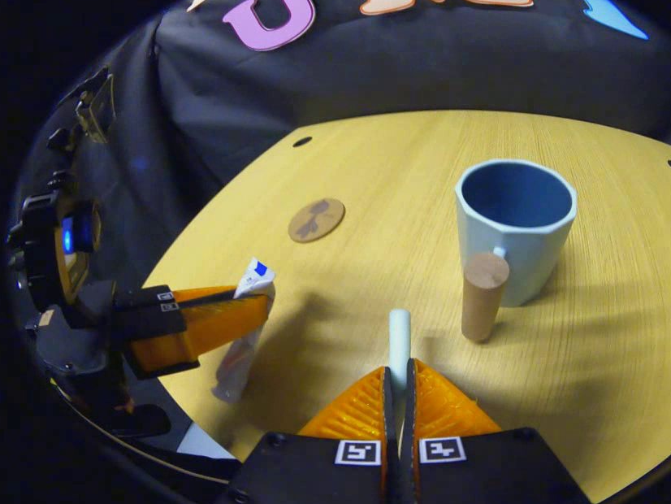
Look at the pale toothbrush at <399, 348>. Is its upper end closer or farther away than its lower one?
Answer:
Farther away.
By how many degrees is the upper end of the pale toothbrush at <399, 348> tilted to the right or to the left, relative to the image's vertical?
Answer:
0°.
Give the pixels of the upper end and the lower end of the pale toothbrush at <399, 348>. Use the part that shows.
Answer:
<399, 308> and <399, 387>
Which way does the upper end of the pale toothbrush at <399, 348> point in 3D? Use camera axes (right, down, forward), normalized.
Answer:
(0.14, -0.83, 0.54)
